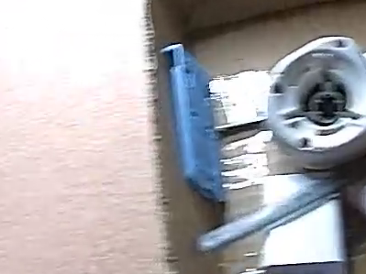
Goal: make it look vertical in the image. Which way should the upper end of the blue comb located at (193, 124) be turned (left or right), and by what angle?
Turn it right by 10°.
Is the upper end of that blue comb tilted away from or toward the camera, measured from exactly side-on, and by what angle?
Away from the camera by 23°.
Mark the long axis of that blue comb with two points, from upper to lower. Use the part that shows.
(179, 44) and (207, 205)
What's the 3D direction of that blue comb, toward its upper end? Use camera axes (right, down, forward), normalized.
x=-0.15, y=-0.92, z=0.37
